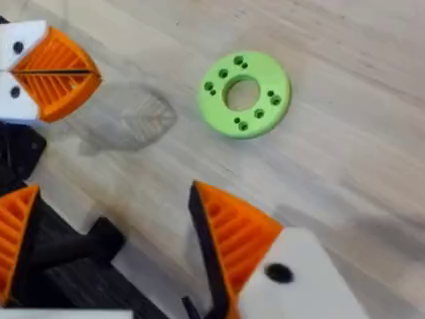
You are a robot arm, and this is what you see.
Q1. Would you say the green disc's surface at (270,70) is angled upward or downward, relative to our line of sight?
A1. Up

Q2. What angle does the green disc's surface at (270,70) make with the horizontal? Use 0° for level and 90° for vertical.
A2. 0 degrees

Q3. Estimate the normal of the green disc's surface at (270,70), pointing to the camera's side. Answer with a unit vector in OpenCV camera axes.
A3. [-0.21, -0.07, -0.97]

